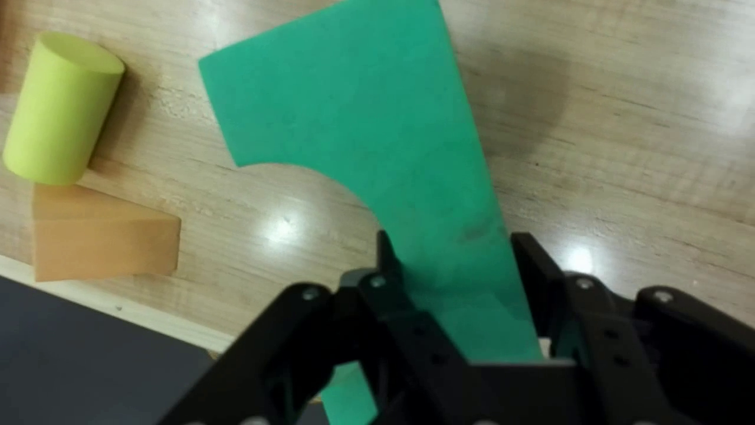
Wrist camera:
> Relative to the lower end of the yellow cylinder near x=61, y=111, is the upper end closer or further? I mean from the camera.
closer
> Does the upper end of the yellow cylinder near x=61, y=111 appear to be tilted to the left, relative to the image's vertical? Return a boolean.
false
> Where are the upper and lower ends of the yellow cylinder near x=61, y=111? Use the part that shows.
x=83, y=38 and x=40, y=183
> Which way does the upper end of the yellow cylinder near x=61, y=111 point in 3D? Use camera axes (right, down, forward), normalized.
x=0.52, y=-0.78, z=-0.36
